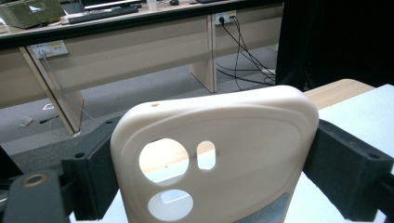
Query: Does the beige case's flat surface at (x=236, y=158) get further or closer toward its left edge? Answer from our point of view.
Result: closer
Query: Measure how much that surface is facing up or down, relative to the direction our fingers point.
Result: down by 5 deg
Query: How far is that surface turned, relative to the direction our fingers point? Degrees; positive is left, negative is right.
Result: -8
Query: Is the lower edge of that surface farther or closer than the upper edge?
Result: farther
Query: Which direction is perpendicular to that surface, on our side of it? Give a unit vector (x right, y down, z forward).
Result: x=0.14, y=0.38, z=-0.92
